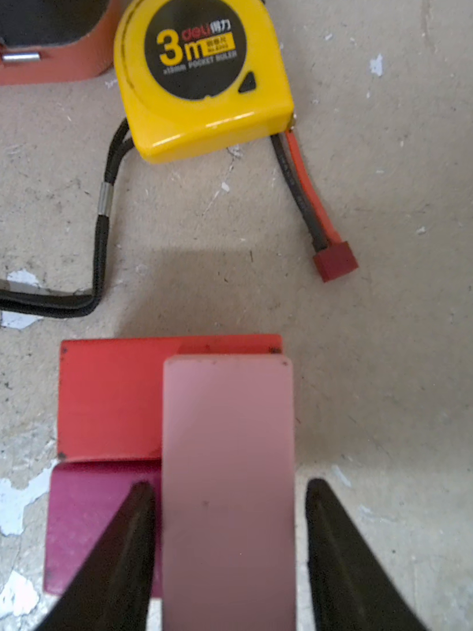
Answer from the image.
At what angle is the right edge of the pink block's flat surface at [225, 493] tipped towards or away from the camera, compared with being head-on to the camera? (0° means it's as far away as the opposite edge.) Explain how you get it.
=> Normal (right, down, forward): (0.05, -0.05, -1.00)
Result: 1° away
